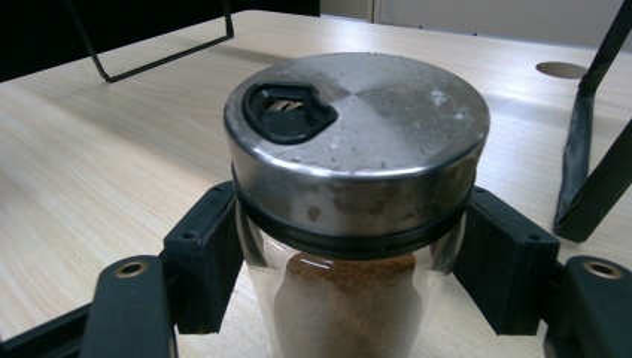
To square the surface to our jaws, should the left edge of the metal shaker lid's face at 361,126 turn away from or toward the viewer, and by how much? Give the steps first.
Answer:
Normal (right, down, forward): x=-0.03, y=-0.75, z=-0.66
Line between the fingertips: x=1.00, y=0.01, z=0.01
Result: Turn it 2° toward the viewer
